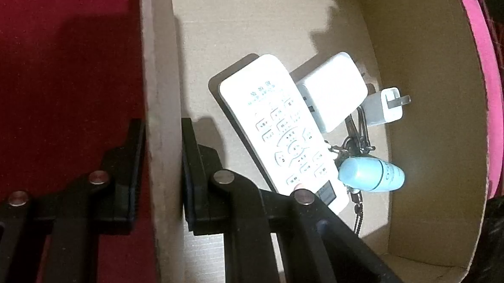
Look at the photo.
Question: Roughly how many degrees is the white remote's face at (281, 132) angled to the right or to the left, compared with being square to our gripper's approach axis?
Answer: 0 degrees.

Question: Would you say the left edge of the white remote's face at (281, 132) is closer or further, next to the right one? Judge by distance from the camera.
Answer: Closer.

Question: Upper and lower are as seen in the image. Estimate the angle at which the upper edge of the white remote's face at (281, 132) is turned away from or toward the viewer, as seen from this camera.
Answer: Toward the viewer by 1 degree.

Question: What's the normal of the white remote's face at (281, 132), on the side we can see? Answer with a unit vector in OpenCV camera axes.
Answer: (0.36, 0.05, -0.93)

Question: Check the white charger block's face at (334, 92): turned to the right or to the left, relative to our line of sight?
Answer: To the right.

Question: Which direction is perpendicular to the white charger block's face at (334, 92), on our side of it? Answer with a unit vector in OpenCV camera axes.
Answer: (0.30, 0.02, -0.95)

